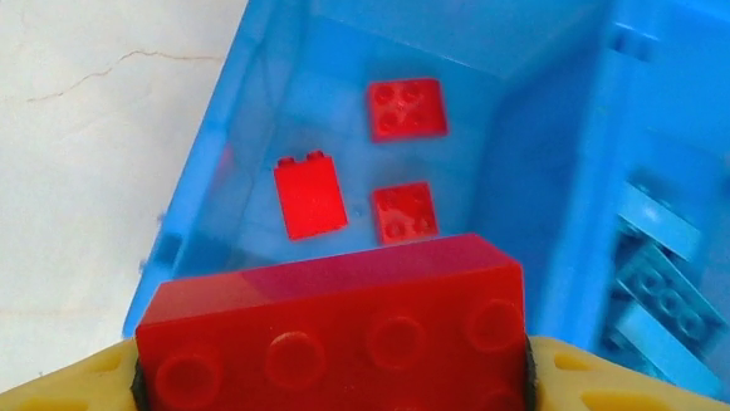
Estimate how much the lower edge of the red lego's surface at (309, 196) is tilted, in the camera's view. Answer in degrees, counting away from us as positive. -7
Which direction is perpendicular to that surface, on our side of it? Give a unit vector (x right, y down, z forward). (0.15, -0.11, -0.98)
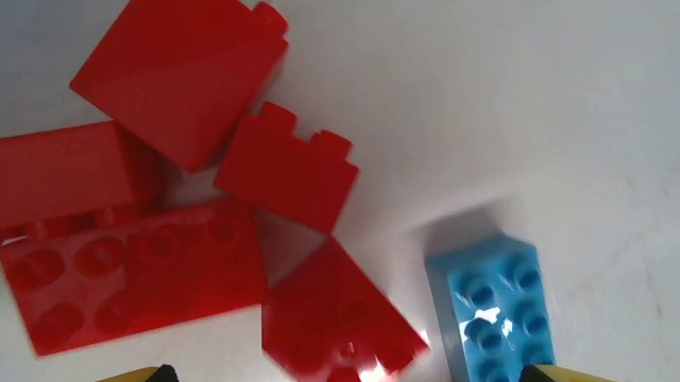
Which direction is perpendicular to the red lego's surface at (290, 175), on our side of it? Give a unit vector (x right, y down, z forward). (0.21, 0.09, -0.97)
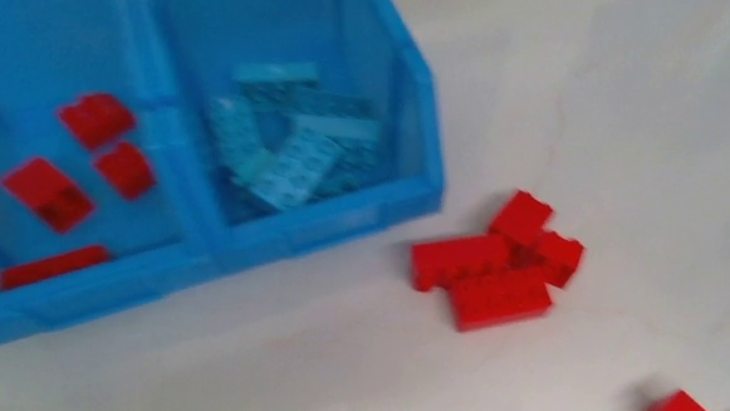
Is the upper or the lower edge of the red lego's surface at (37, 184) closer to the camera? the lower edge
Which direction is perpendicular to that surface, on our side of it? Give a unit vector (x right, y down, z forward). (-0.01, -0.56, -0.83)
